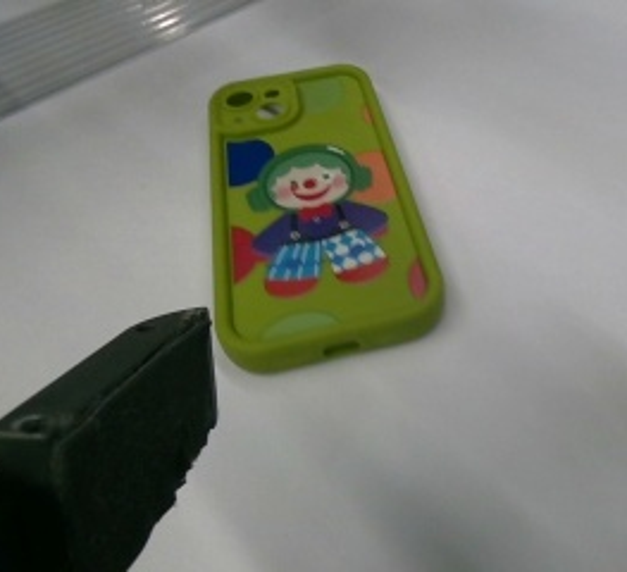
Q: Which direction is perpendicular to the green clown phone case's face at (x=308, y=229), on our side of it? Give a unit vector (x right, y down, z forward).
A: (-0.20, -0.59, -0.79)
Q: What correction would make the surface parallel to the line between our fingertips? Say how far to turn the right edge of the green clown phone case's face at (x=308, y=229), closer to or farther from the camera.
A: turn it 3 degrees farther from the camera
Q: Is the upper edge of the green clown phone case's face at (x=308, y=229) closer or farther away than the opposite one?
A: farther away
